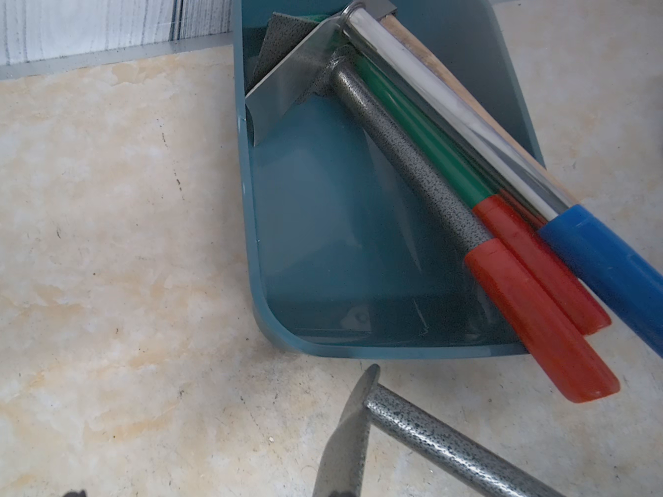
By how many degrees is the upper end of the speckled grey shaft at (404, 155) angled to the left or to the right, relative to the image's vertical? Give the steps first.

Ends: upper (333, 68); lower (478, 246)
Result: Left by 39°

